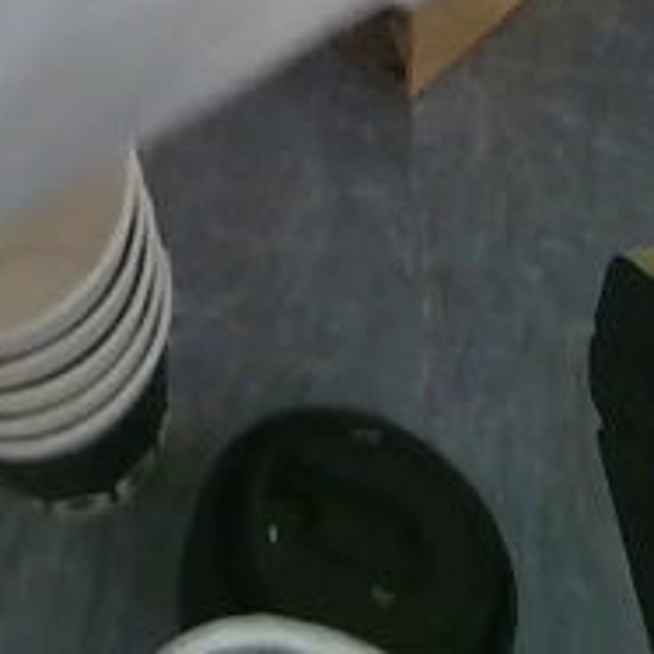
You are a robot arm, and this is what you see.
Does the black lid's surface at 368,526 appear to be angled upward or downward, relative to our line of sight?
Upward.
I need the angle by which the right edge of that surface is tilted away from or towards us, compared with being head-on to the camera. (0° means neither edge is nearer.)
18° away from us.
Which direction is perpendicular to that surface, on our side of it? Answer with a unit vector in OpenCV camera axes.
(0.26, -0.54, -0.80)
